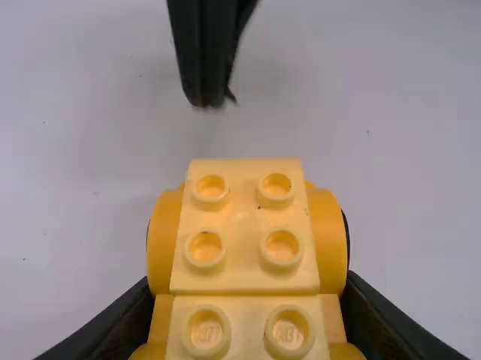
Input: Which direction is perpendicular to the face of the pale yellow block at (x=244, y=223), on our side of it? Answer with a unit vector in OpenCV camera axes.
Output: [-0.02, -0.58, -0.82]
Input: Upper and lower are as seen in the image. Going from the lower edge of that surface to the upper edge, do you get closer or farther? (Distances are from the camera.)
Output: farther
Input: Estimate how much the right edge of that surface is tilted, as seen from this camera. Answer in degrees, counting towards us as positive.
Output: 0
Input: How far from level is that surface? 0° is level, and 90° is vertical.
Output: 3 degrees
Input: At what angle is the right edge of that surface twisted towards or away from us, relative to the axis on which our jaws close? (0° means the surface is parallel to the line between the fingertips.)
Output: 0 degrees
